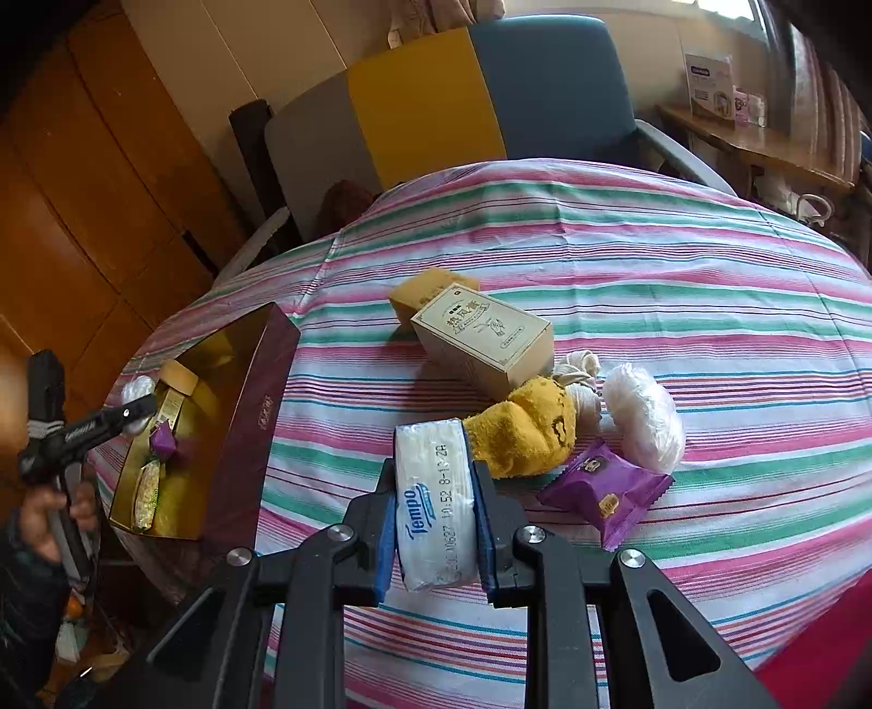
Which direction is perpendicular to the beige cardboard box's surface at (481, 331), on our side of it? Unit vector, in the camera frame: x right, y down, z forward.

x=-0.31, y=-0.63, z=-0.71

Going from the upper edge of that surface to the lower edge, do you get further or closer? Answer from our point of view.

closer

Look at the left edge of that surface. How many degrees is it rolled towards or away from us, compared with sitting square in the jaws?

19 deg away from us

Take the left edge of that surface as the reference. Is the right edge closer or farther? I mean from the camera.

closer

